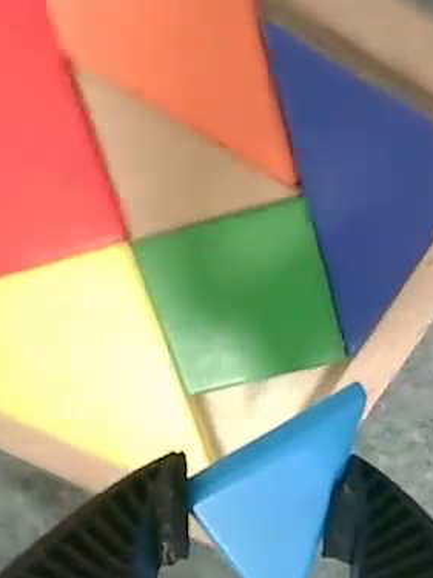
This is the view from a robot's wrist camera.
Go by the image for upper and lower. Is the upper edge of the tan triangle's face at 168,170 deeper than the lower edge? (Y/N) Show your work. Normal (right, down, forward): [-0.12, 0.33, -0.94]
Result: N
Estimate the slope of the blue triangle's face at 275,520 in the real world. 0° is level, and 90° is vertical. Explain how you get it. Normal (right, down, forward): [0.03, 0.02, -1.00]
Up: [-0.12, 0.32, -0.94]
Result: 20 deg
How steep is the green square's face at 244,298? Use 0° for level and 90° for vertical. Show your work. Normal (right, down, forward): [-0.12, 0.32, -0.94]
Up: [-0.12, 0.32, -0.94]
Result: 0 deg
